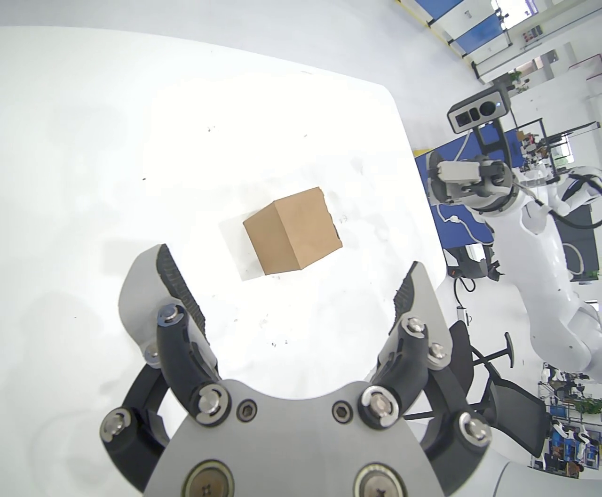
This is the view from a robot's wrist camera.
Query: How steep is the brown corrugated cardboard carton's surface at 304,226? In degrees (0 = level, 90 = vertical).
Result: 5 degrees
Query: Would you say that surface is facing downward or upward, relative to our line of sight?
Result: Up
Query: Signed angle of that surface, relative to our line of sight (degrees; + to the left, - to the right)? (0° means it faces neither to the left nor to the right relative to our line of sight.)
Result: -37
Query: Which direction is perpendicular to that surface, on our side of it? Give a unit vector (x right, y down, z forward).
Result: (0.58, -0.10, -0.81)
